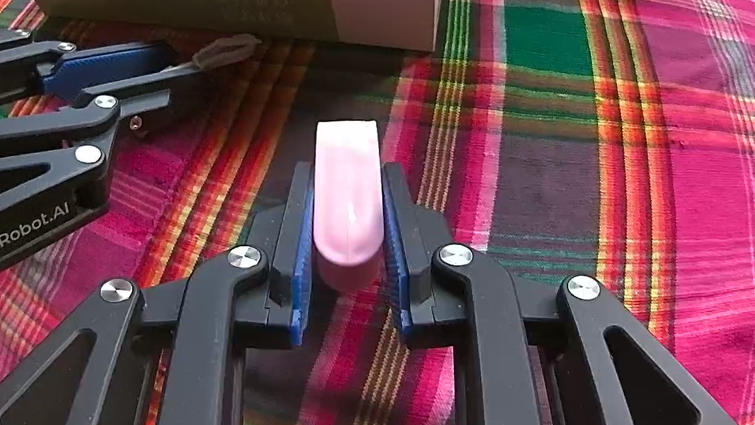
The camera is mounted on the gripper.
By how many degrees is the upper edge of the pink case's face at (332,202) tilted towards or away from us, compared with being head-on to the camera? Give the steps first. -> Normal (right, down, forward): x=-0.03, y=-0.41, z=-0.91
Result: away by 26°
